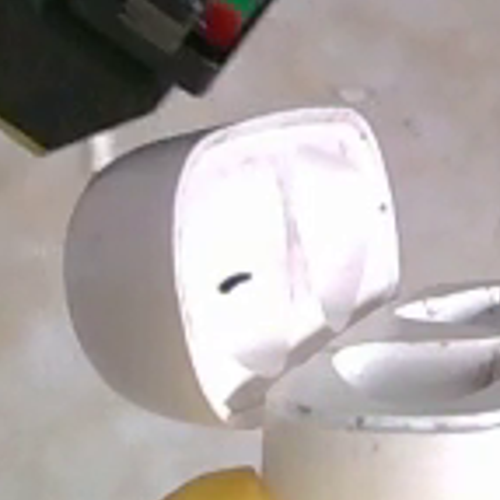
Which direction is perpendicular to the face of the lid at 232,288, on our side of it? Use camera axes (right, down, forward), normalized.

x=0.87, y=-0.14, z=-0.46

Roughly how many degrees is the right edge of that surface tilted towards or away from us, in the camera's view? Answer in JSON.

{"direction": "away", "degrees": 61}

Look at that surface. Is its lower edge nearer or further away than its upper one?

nearer

